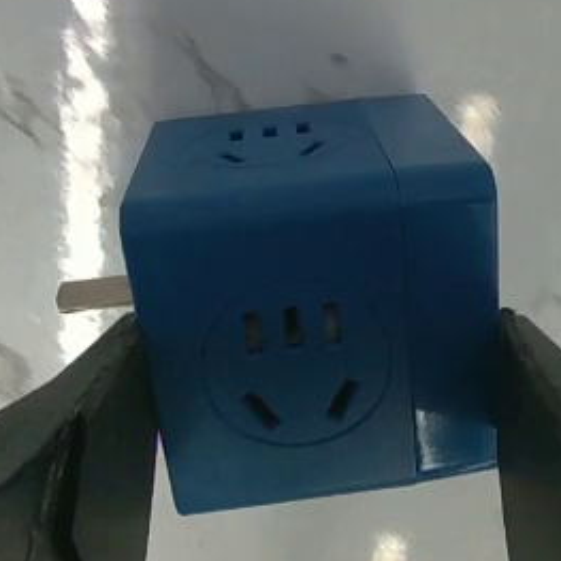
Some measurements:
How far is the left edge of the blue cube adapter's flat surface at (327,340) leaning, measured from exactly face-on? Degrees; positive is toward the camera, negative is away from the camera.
6

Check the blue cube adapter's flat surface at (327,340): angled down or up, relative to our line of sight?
Down

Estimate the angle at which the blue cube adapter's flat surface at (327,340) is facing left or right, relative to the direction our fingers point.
8 deg right

